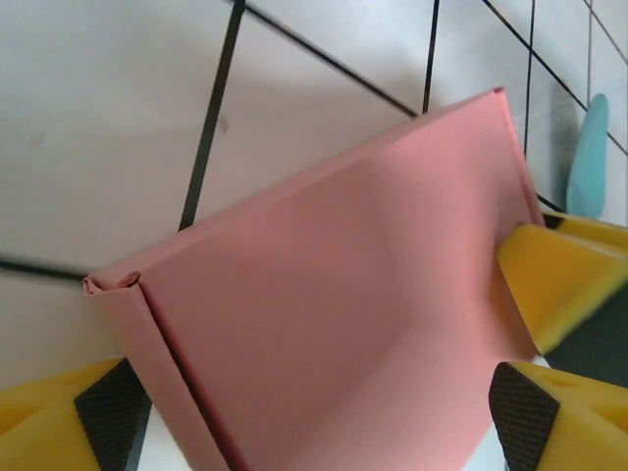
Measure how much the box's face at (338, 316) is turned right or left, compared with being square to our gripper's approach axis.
right by 37 deg
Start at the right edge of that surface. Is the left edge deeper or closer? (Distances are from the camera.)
closer
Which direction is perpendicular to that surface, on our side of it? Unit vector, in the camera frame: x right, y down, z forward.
(0.55, -0.04, -0.84)
